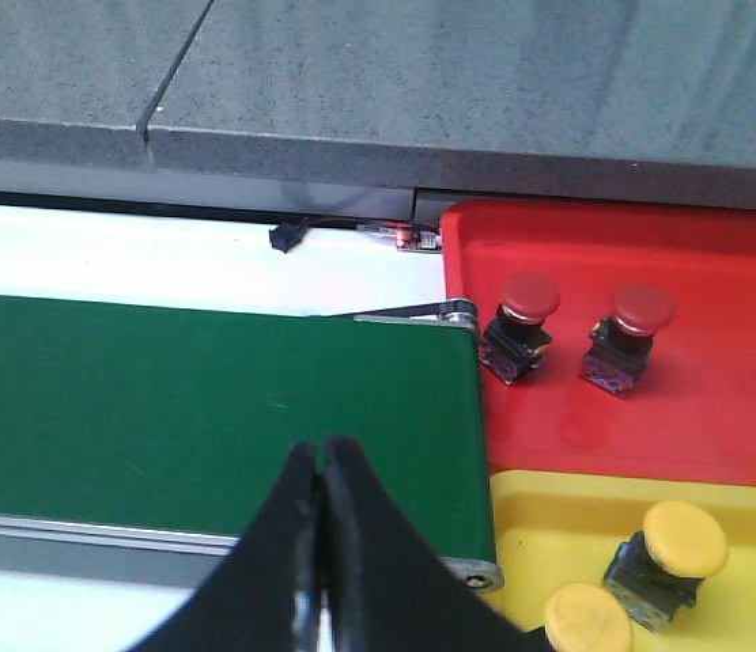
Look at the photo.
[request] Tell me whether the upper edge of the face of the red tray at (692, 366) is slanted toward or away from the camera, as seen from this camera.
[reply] Away from the camera.
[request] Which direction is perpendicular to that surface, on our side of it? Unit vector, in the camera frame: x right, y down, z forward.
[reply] x=0.07, y=-0.67, z=-0.74
